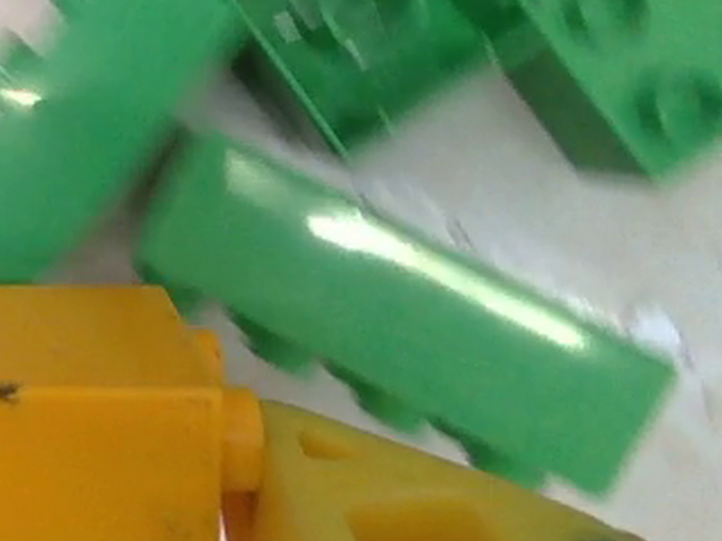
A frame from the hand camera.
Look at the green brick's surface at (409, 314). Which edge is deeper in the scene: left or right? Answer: right
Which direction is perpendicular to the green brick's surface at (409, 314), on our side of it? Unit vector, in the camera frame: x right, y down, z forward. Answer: (0.24, 0.13, -0.96)
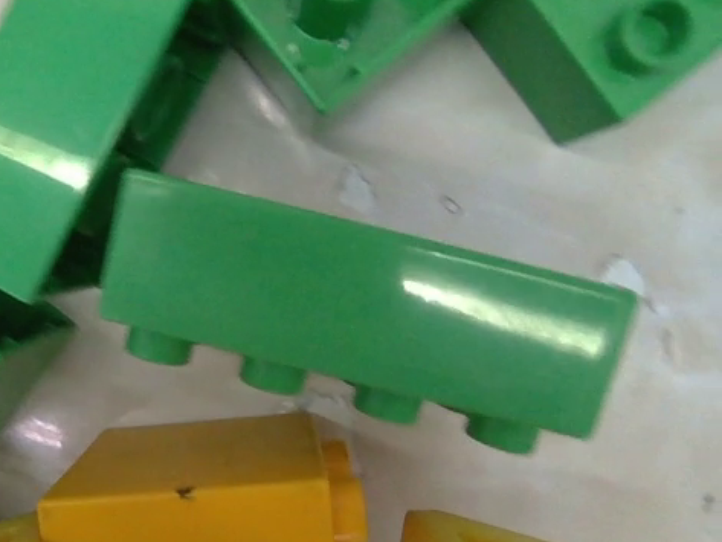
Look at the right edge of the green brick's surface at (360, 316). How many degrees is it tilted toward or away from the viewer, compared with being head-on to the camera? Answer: 6° away
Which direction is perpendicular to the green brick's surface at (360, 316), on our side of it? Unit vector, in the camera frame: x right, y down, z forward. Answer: (0.10, 0.06, -0.99)
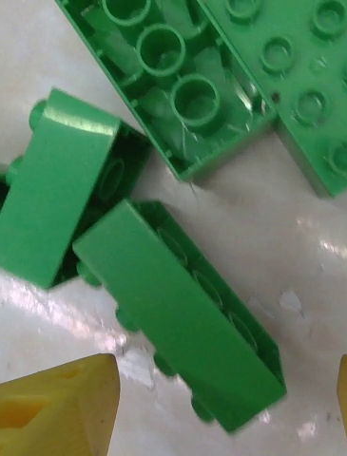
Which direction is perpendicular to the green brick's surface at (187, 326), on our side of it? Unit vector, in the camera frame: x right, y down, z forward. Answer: (-0.15, 0.07, -0.99)
